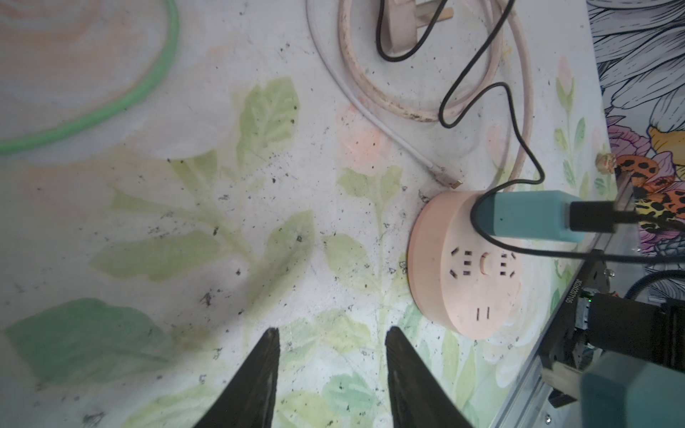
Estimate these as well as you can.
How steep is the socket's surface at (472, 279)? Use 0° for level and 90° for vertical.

0 deg

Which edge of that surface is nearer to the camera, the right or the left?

left

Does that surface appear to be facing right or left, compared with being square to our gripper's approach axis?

right

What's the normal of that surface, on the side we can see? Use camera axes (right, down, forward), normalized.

x=0.51, y=0.02, z=-0.86

